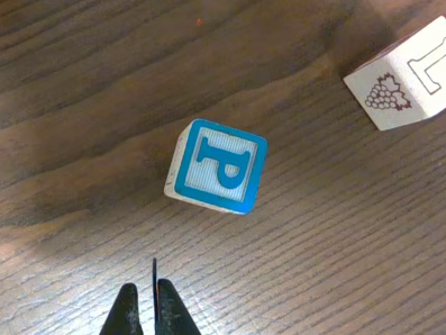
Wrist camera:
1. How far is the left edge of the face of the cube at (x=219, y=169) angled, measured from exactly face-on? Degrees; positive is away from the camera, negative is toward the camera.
-15
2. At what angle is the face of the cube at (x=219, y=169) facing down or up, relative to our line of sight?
up by 5°
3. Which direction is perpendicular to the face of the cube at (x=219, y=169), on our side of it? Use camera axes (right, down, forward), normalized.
[0.26, -0.09, -0.96]
